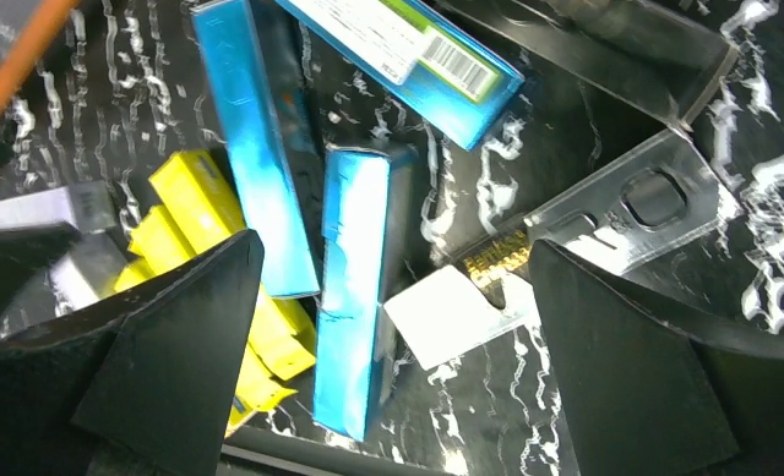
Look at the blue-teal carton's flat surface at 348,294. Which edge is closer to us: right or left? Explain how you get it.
Normal (right, down, forward): (-0.40, 0.26, -0.88)
Result: The right edge.
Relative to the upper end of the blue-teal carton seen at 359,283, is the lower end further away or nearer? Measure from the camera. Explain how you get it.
Ends: lower 345,439; upper 371,143
Axis, upper to lower (right, down, forward): (-0.10, 0.94, 0.32)
Result: Further away.
